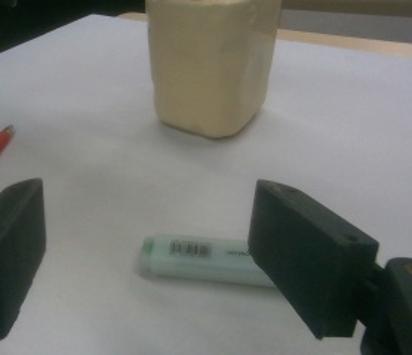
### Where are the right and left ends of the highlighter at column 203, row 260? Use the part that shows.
column 273, row 268 and column 140, row 252

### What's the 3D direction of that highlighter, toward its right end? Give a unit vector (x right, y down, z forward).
x=1.00, y=0.06, z=-0.03

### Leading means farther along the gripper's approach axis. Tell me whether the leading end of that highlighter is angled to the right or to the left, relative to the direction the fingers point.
Left

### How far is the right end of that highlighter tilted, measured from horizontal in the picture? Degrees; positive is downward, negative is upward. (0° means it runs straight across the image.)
7

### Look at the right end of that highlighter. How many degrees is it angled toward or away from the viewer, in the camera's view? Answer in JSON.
{"direction": "toward", "degrees": 1}

